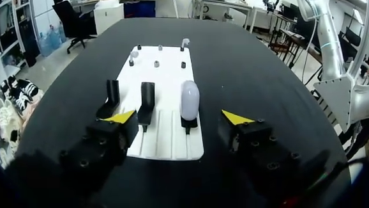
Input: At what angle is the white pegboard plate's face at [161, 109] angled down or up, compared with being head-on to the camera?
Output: up by 37°
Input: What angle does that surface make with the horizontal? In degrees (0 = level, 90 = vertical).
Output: 1°
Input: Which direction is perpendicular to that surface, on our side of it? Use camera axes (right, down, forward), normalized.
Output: [0.09, -0.64, -0.77]
